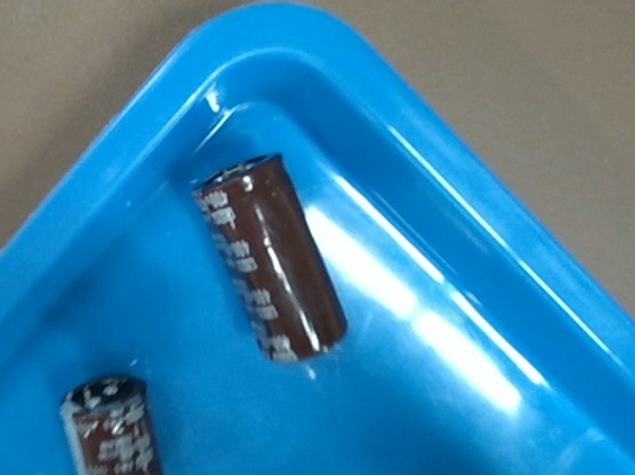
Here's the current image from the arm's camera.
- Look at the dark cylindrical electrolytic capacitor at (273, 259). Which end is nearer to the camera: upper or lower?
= Upper.
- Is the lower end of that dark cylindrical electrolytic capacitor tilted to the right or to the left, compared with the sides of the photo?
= Right.
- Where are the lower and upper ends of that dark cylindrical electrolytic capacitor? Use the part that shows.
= (308, 356) and (237, 164)
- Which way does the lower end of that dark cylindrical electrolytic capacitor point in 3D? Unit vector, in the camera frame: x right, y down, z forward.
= x=0.32, y=0.91, z=0.25
